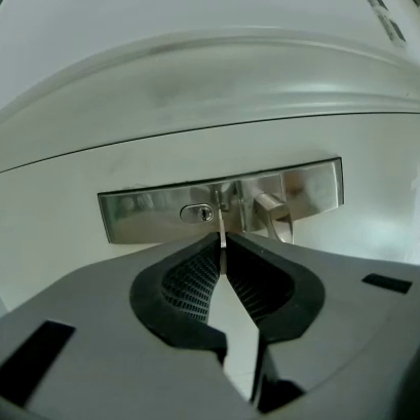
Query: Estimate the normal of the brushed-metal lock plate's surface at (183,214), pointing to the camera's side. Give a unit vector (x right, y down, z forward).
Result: [-0.02, 0.36, -0.93]
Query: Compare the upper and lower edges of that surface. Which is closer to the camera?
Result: Upper.
